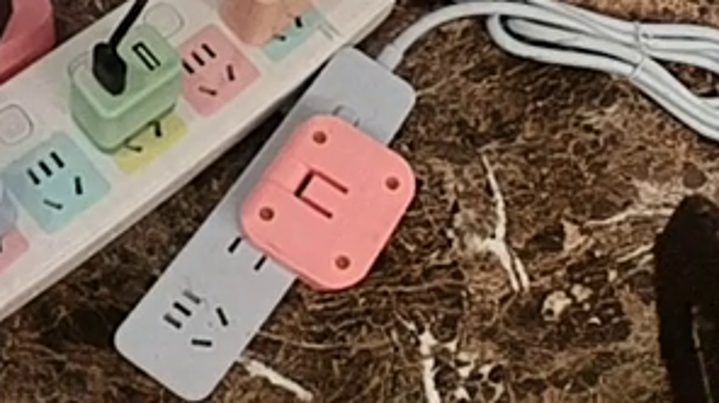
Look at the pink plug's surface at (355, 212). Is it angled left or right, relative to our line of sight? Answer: Right.
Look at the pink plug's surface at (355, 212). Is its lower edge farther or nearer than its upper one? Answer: Nearer.
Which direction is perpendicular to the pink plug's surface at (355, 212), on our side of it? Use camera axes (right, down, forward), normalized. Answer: [0.23, -0.22, -0.95]
